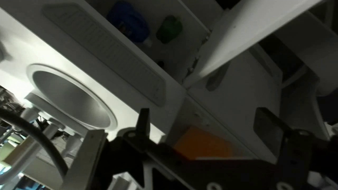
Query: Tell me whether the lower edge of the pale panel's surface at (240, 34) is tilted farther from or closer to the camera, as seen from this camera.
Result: closer to the camera
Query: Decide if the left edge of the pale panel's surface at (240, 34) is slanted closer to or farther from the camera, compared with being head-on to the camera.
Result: farther from the camera
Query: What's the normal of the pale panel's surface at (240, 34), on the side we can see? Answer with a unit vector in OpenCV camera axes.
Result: [-0.78, -0.58, -0.24]
